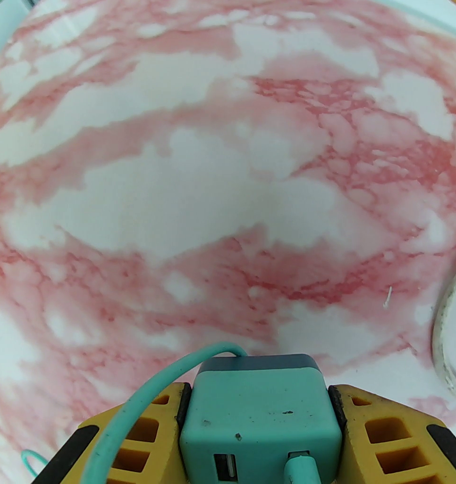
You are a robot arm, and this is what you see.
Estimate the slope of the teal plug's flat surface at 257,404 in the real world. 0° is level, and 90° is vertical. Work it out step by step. Normal (right, down, forward): (-0.06, -0.96, -0.28)
Up: (-0.10, -0.14, -0.98)
Result: 65°
